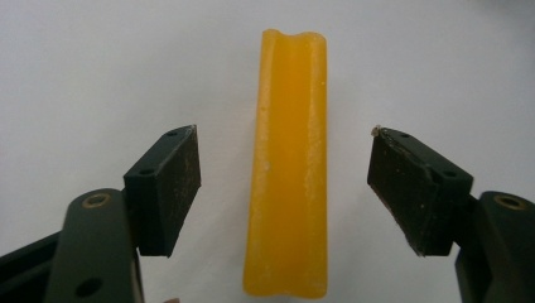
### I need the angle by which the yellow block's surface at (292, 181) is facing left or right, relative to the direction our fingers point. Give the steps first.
Normal (right, down, forward): (0.07, -0.28, -0.96)
Fingers: (0.00, -0.30, 0.95)
Result: Right by 5 deg.

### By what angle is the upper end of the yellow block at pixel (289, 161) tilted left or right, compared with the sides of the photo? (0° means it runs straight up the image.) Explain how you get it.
Ends: upper (293, 30); lower (285, 296)
Result: Right by 2 deg.

